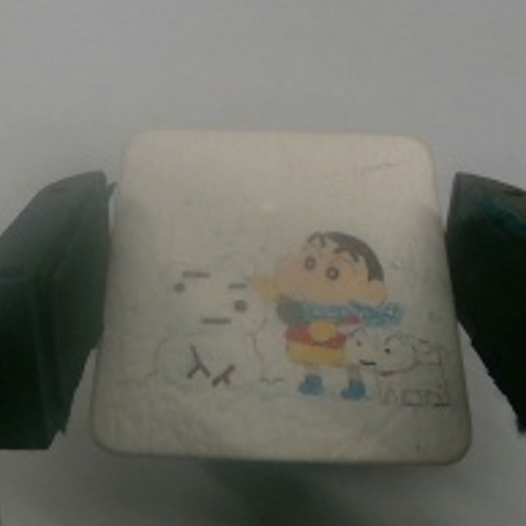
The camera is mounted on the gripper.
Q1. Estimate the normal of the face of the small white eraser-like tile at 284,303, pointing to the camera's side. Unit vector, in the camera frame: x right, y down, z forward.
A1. x=0.03, y=-0.36, z=-0.93

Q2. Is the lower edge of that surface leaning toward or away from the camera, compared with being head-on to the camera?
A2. toward the camera

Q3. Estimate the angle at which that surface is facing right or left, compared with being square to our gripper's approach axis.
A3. 2 degrees left

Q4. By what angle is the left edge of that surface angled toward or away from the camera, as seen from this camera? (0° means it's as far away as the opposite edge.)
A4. 4 degrees toward the camera

